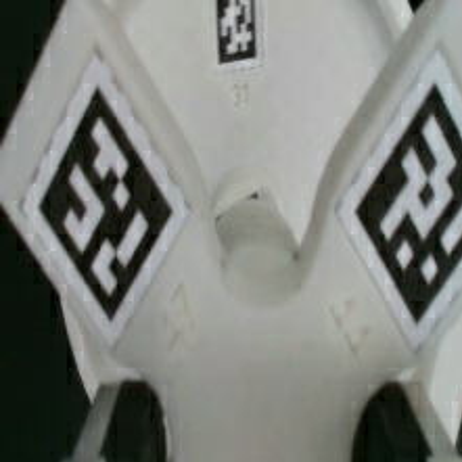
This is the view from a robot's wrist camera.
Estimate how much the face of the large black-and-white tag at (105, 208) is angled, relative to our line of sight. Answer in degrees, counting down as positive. 18
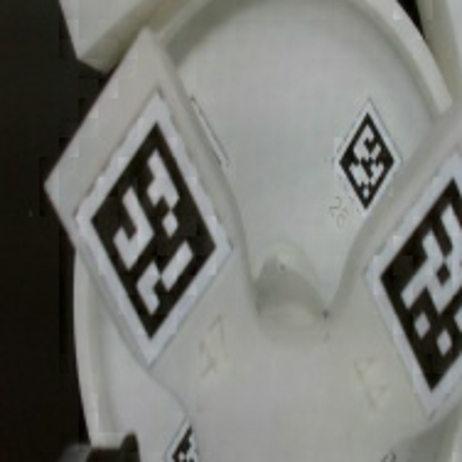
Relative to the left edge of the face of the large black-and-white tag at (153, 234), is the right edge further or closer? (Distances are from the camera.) closer
